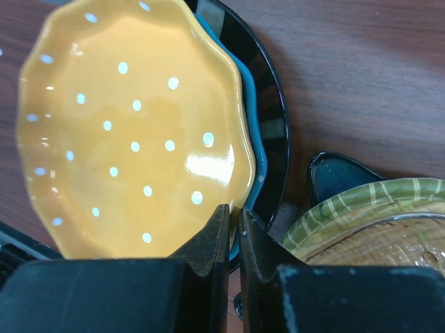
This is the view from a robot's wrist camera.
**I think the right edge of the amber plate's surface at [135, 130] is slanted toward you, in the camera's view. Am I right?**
Yep.

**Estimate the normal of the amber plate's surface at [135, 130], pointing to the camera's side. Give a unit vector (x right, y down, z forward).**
x=-0.43, y=0.16, z=-0.89

